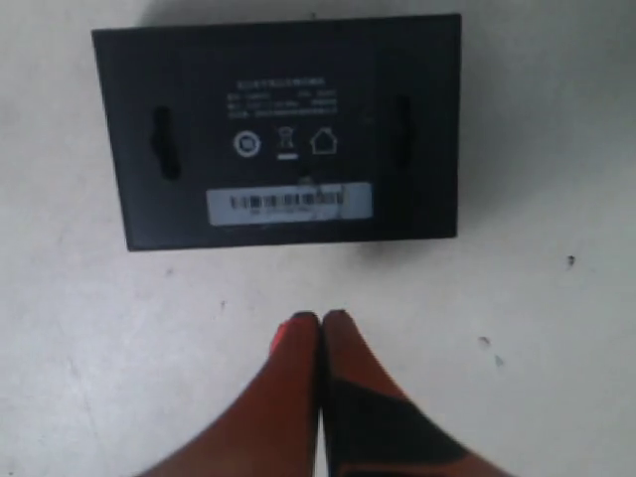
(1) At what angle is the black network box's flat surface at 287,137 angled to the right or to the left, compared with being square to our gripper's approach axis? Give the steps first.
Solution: Normal (right, down, forward): (0.02, 0.29, -0.96)
Fingers: (0.00, -0.39, 0.92)
Result: right by 1 degree
